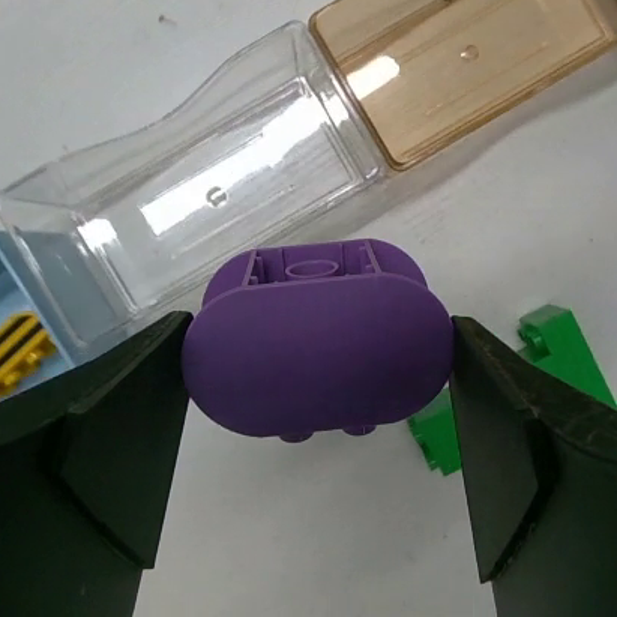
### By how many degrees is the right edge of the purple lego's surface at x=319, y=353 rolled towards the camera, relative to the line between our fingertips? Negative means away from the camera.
-5

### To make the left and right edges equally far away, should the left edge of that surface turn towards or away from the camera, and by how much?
Turn it away from the camera by 2 degrees.

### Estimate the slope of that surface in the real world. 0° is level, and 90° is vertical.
14 degrees.

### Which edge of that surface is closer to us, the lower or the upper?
Upper.

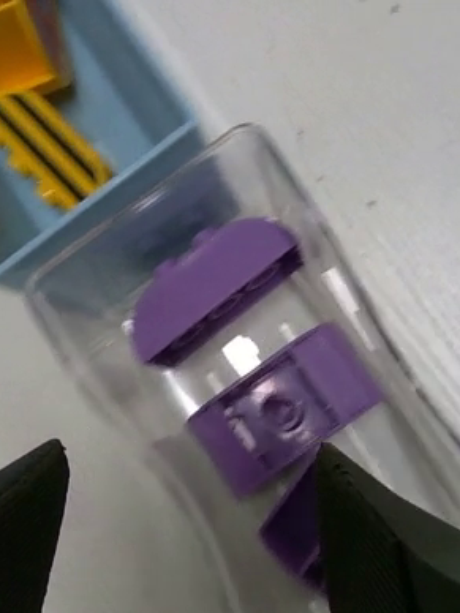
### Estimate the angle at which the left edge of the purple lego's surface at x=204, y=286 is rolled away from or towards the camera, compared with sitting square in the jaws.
Away by 11 degrees.

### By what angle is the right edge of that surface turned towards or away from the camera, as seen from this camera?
Towards by 12 degrees.

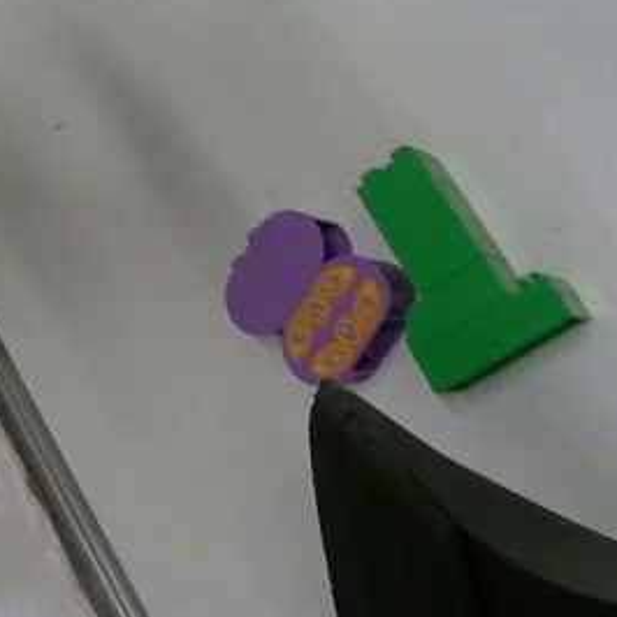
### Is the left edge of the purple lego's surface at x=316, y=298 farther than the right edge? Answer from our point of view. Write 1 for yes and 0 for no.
1

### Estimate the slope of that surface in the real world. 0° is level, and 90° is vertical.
0 degrees.

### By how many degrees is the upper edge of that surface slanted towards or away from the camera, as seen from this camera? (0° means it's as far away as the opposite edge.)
Away by 3 degrees.

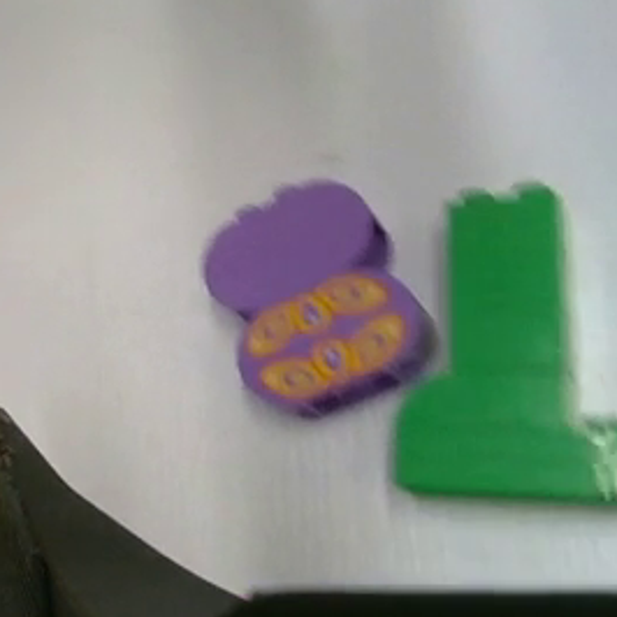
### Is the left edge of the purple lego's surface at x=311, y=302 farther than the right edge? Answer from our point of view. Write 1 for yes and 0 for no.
1

